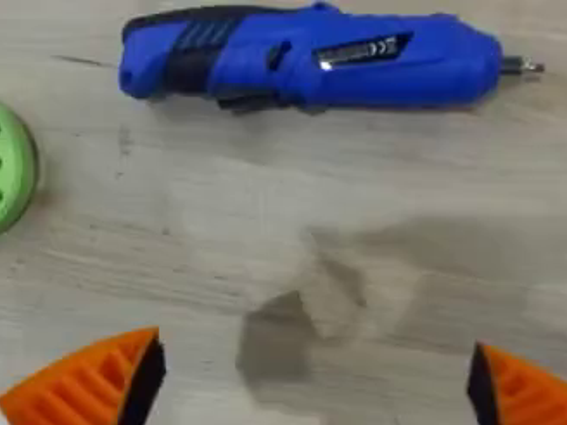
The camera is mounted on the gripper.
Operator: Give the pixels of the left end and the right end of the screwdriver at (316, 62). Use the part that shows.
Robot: (116, 55) and (519, 69)
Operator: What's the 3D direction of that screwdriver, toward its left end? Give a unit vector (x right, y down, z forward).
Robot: x=-0.99, y=-0.07, z=0.15
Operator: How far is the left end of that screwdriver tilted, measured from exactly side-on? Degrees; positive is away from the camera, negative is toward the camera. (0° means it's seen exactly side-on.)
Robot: 7
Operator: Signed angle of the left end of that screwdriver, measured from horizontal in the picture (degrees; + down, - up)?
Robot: -2
